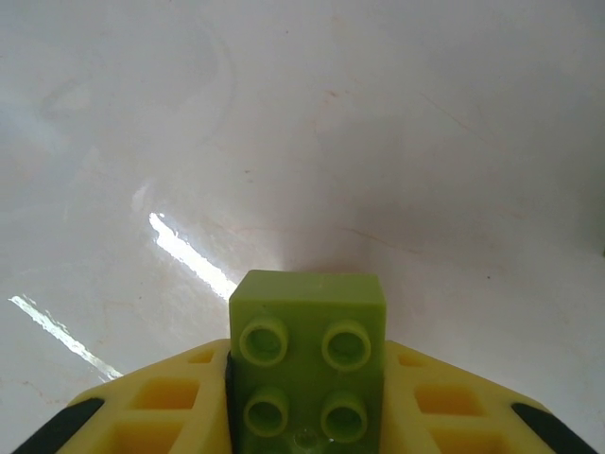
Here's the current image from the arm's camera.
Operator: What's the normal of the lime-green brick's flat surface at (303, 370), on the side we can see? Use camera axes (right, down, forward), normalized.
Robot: [-0.09, 0.13, -0.99]
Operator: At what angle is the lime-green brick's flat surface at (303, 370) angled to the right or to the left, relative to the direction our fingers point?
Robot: left by 5 deg
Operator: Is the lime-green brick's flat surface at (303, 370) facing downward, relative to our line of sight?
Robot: yes
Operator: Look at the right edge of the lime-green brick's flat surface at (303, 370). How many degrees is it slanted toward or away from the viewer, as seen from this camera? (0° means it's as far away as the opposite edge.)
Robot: toward by 6 deg
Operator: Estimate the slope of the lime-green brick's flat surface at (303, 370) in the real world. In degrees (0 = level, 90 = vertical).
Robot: 5 deg
